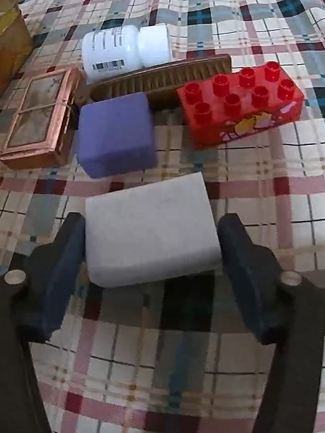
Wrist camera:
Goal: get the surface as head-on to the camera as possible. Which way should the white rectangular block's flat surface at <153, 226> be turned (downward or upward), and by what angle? Turn it 20 degrees downward.
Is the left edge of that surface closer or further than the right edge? Further.
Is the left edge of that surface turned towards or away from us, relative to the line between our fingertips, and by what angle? 11 degrees away from us.
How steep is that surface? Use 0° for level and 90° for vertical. 3 degrees.
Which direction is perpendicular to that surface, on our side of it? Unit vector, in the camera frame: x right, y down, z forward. x=-0.15, y=-0.36, z=-0.92
